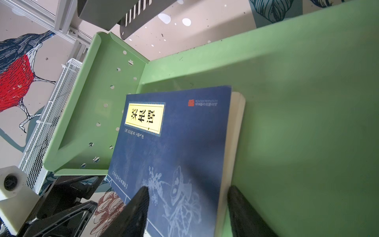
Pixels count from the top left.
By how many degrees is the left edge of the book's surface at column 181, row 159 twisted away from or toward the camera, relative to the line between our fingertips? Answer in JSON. {"direction": "away", "degrees": 40}
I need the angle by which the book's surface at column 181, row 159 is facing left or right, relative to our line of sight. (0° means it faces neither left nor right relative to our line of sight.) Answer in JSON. {"direction": "left", "degrees": 43}
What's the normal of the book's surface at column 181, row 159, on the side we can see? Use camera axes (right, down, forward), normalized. x=-0.64, y=-0.17, z=-0.75
